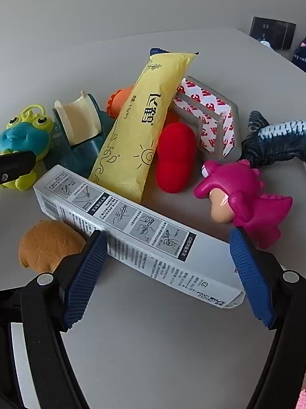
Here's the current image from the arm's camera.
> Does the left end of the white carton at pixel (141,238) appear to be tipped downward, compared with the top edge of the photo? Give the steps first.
Ends: left (41,173); right (247,292)
Result: Nope.
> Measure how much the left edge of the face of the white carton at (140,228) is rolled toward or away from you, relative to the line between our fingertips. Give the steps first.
Normal (right, down, forward): x=0.06, y=-0.57, z=-0.82
Line between the fingertips: x=1.00, y=0.01, z=-0.06
Result: 6° toward.
